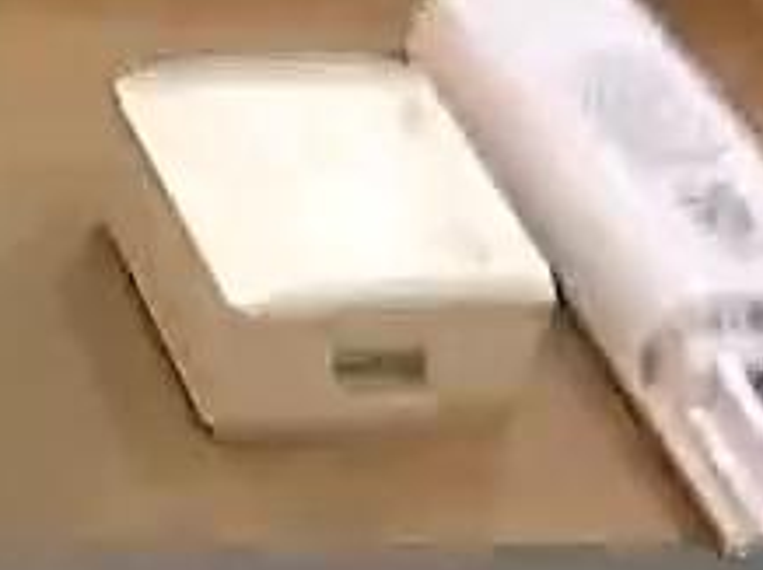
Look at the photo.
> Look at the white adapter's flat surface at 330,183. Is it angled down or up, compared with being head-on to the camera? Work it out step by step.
Normal (right, down, forward): [0.21, -0.77, -0.61]
Result: up
